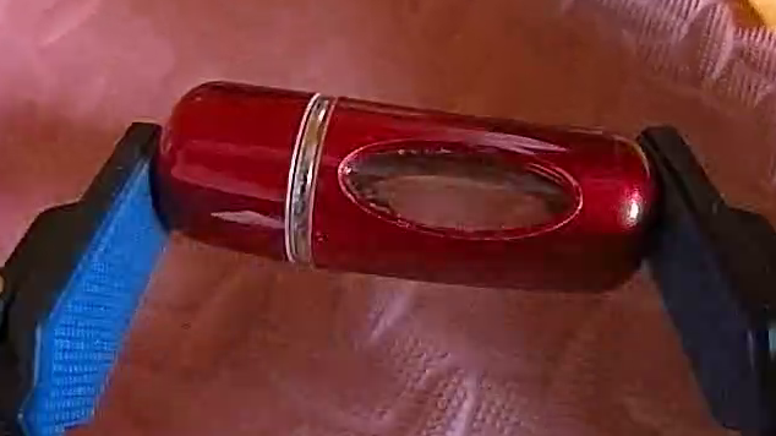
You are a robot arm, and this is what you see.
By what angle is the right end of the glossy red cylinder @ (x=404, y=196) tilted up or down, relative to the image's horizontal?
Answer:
Down by 7 deg
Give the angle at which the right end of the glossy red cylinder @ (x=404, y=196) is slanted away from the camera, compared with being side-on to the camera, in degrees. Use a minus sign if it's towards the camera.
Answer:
-2
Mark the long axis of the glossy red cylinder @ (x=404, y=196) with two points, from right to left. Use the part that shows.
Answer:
(x=654, y=216) and (x=156, y=157)
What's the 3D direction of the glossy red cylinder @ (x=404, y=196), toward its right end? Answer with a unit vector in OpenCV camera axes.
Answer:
x=0.99, y=0.13, z=-0.05
